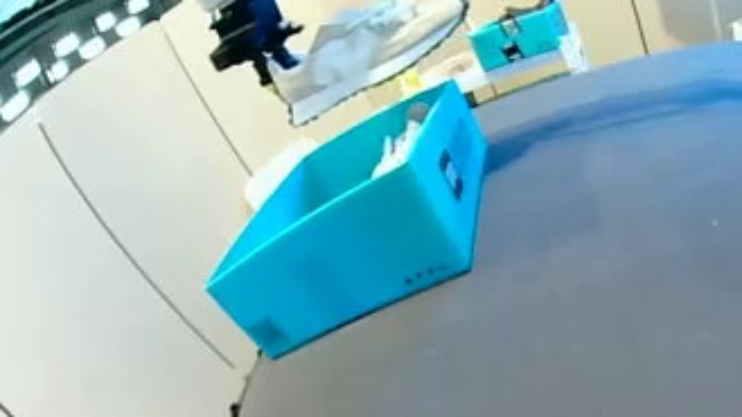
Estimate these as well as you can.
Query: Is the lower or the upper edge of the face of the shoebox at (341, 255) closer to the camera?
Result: The upper edge
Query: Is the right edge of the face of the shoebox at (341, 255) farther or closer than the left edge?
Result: Closer
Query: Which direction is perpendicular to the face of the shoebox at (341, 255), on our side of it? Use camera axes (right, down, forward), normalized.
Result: (-0.20, 0.49, -0.85)
